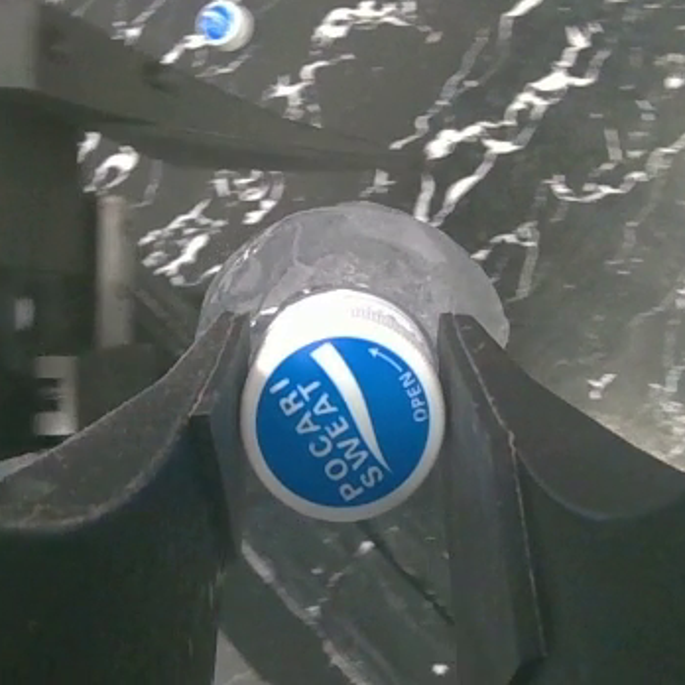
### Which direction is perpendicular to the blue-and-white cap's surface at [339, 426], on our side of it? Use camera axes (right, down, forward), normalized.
x=-0.01, y=0.24, z=-0.97

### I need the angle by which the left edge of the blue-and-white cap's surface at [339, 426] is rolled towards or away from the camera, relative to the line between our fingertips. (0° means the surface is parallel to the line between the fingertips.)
0°.

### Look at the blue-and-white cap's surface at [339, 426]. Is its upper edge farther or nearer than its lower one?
Nearer.

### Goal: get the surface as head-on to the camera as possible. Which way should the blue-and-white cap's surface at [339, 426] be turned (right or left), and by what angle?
Turn it 1° right.

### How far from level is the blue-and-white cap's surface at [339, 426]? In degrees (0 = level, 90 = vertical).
28°.

